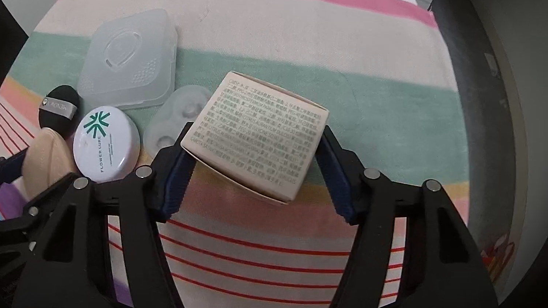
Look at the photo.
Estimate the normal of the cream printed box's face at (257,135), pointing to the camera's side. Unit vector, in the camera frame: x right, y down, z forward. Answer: x=0.06, y=-0.22, z=-0.97
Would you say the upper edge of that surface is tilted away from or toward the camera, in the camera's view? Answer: Away from the camera
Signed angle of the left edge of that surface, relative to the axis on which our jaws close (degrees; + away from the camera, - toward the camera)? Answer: 1
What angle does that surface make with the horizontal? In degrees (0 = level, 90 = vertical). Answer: 1°
